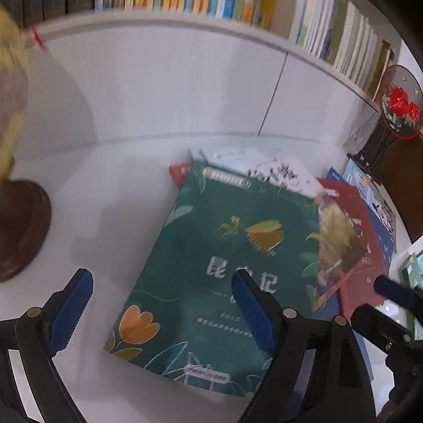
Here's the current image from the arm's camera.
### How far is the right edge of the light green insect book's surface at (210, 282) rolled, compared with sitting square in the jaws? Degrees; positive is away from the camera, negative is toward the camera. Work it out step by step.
Normal (right, down, forward): [0.16, -0.55, -0.82]
Line between the fingertips: [0.96, 0.01, 0.27]
Result: -4

